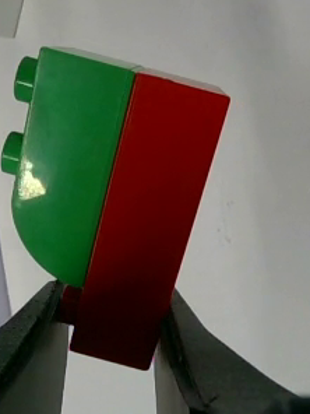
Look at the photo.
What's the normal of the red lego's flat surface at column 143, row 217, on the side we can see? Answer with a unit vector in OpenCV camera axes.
x=-0.01, y=0.25, z=-0.97
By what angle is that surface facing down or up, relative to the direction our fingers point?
Up by 33 degrees.
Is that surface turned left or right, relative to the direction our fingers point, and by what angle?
Left by 3 degrees.
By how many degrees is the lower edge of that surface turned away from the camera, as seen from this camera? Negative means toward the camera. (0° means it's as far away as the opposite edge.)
16
